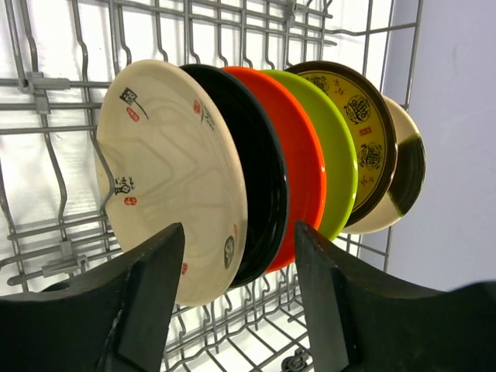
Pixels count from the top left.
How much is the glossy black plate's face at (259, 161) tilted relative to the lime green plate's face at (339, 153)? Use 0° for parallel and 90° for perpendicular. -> 4°.
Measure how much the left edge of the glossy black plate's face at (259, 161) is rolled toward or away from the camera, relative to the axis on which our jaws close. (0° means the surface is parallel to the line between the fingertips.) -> 34° away.
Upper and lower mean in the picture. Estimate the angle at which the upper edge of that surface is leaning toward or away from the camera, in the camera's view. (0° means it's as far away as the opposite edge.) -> 5° toward.
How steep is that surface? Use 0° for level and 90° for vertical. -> 74°.
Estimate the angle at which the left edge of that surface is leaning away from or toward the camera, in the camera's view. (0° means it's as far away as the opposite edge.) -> 33° away.
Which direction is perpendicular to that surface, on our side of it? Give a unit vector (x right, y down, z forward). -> [-0.57, 0.14, -0.81]
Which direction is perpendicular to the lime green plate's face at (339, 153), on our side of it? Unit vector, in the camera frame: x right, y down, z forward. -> [-0.62, 0.17, -0.77]
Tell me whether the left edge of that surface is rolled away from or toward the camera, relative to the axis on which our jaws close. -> Away.
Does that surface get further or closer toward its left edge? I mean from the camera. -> Further.
